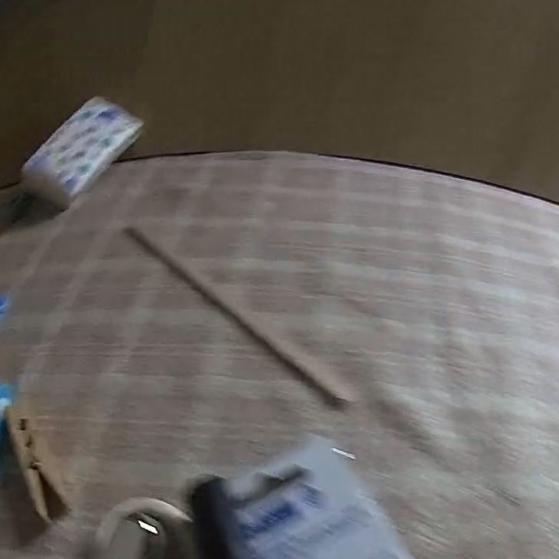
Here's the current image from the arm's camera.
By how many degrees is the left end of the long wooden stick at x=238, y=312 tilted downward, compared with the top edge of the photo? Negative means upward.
-38
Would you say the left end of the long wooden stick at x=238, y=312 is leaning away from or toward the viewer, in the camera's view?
away
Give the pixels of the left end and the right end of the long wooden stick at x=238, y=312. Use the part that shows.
x=126, y=226 and x=353, y=402
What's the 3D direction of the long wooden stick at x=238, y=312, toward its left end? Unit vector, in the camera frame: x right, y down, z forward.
(-0.66, -0.48, 0.58)
